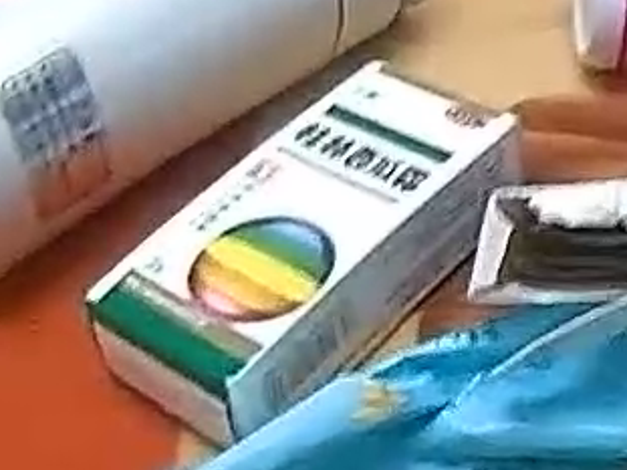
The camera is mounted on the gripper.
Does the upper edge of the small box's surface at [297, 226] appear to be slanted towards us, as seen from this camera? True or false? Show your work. Normal (right, down, forward): [-0.15, -0.75, -0.64]
Result: false
